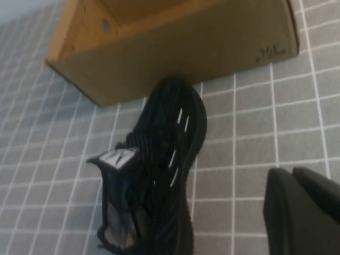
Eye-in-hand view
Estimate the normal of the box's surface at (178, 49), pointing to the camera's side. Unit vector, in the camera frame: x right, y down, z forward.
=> [-0.03, 0.87, -0.49]
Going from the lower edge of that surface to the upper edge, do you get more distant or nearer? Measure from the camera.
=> nearer
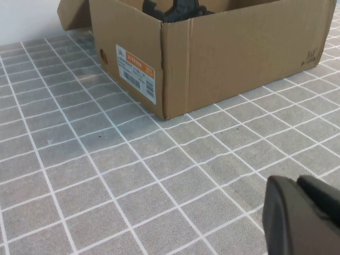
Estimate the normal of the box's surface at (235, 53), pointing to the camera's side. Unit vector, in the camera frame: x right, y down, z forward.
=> [0.54, 0.51, -0.67]
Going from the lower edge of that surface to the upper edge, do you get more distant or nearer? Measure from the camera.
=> nearer
